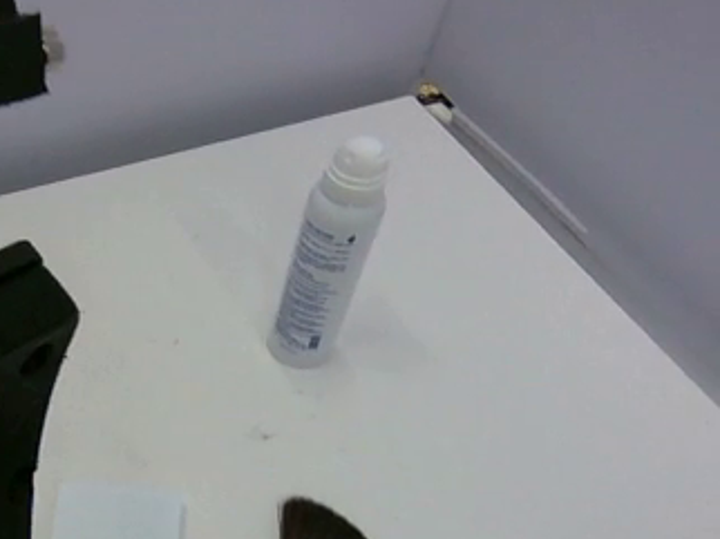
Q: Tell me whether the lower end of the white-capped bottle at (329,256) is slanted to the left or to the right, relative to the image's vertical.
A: left
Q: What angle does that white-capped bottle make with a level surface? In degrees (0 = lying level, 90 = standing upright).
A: 87 degrees
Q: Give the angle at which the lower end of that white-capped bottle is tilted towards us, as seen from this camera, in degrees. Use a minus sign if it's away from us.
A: -37
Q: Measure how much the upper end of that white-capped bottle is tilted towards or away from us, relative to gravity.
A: away by 3 degrees
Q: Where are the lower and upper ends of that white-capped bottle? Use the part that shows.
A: (292,365) and (370,137)
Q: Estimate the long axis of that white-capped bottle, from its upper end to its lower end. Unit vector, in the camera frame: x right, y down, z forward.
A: x=-0.25, y=0.76, z=0.60
